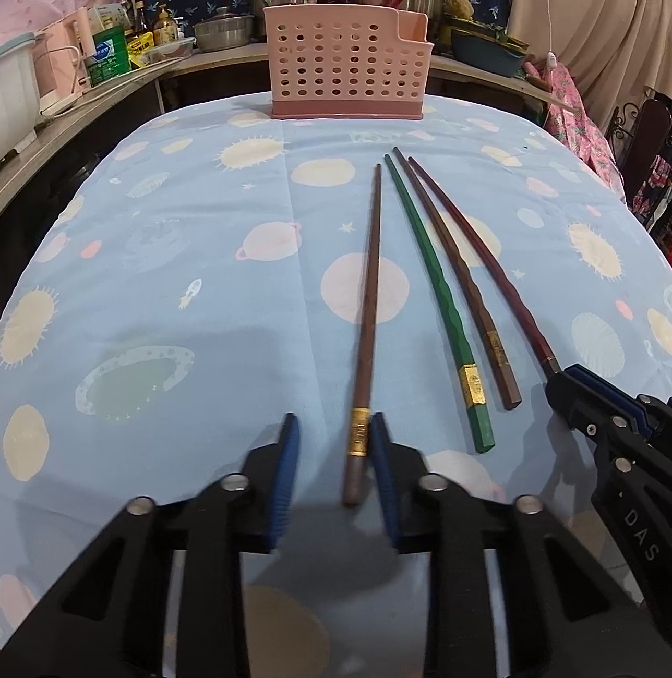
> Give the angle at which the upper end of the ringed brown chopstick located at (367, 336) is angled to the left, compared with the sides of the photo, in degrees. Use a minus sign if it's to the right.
-5
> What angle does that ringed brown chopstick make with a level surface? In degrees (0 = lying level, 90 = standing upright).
0°
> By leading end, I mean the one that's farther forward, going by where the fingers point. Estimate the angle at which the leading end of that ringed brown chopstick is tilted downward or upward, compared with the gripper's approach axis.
Up by 44°
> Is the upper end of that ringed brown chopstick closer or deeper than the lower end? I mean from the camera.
Deeper
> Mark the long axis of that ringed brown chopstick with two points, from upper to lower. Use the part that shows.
(377, 164) and (350, 508)
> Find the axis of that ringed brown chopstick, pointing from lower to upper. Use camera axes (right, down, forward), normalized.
[0.12, -0.85, 0.51]
